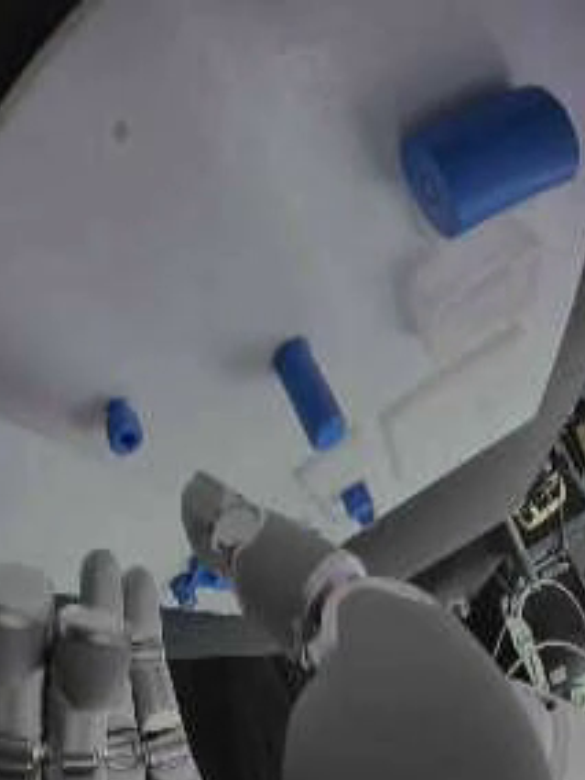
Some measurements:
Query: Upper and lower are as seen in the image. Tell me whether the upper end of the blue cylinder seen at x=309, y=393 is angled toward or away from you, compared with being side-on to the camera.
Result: Away
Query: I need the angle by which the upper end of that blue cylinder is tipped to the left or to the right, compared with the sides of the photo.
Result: Left by 27°
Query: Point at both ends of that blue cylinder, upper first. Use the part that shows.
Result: x=283, y=344 and x=334, y=444
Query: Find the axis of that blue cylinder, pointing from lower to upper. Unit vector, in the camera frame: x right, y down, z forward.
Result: x=-0.43, y=-0.70, z=0.58
